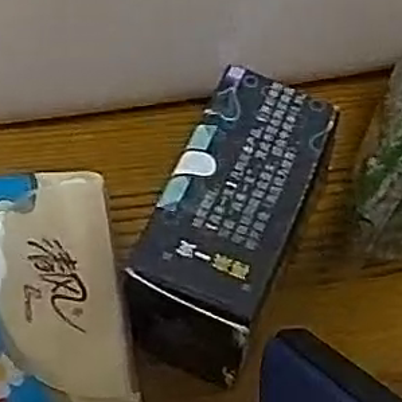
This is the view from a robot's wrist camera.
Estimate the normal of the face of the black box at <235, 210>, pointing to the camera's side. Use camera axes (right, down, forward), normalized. x=0.13, y=-0.53, z=-0.84
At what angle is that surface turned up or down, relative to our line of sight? Up by 32°
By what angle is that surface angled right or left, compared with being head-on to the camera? Right by 11°
